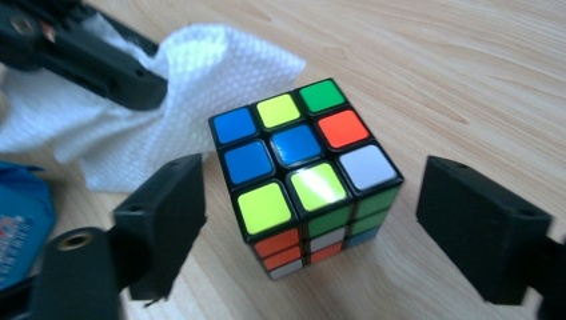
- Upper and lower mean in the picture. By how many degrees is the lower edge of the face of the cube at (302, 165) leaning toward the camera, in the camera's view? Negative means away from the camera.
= 31
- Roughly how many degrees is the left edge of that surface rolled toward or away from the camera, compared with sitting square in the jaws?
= 5° away from the camera
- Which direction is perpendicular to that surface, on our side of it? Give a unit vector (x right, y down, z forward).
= [-0.07, -0.53, -0.84]
